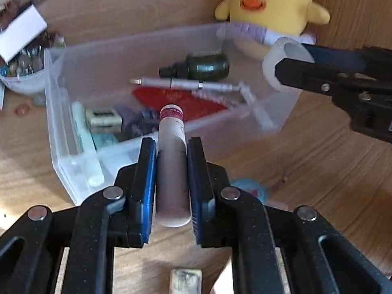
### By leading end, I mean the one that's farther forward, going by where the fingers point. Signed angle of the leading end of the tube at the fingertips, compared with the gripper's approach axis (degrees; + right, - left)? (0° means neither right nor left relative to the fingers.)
-1

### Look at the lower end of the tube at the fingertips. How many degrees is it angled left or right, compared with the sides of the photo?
1 degree right

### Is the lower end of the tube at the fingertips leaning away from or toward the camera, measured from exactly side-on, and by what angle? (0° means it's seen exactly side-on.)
37 degrees toward

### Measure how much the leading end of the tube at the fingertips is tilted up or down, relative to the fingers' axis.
21 degrees up

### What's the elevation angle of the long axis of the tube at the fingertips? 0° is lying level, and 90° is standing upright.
1 degree

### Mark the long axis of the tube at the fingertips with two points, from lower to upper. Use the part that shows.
(x=173, y=227) and (x=170, y=104)

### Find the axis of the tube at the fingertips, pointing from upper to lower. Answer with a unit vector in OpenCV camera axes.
[0.09, 0.78, -0.62]

